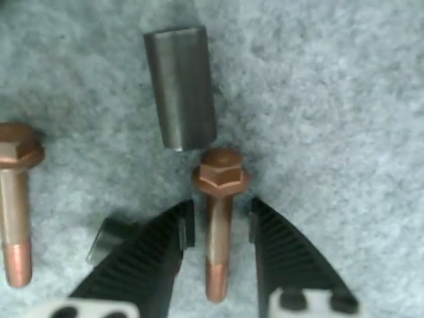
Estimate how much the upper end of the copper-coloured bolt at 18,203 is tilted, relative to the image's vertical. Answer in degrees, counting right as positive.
2

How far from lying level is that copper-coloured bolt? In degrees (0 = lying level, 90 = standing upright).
5°

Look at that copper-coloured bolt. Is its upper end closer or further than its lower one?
closer

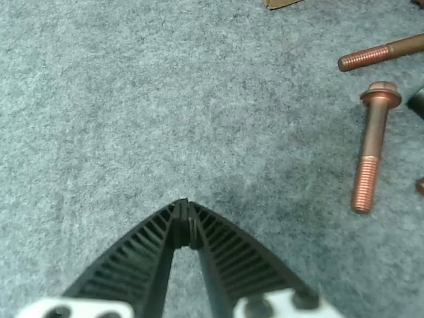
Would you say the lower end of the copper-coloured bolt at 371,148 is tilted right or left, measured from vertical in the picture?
left

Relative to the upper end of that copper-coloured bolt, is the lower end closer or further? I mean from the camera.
closer

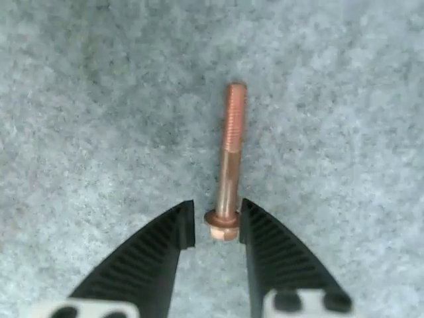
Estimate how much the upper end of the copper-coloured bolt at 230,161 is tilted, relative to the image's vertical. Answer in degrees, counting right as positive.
6

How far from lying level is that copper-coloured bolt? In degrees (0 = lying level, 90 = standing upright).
3°

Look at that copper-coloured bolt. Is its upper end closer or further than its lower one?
closer

